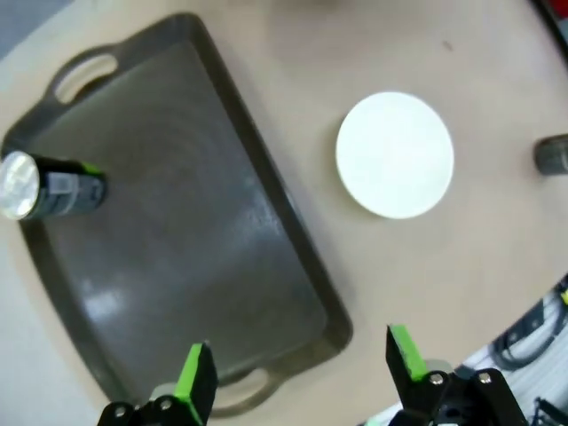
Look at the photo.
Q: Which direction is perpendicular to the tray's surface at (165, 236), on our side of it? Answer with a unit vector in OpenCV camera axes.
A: (0.05, 0.03, -1.00)
